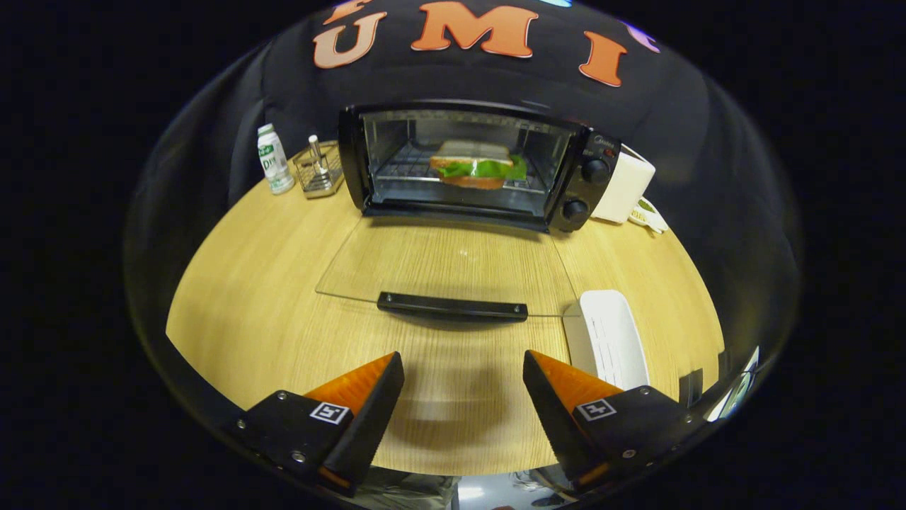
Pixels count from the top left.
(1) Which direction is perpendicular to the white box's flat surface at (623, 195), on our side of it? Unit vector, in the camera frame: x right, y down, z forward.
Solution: (-0.27, 0.78, -0.57)
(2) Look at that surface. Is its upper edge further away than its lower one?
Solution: No
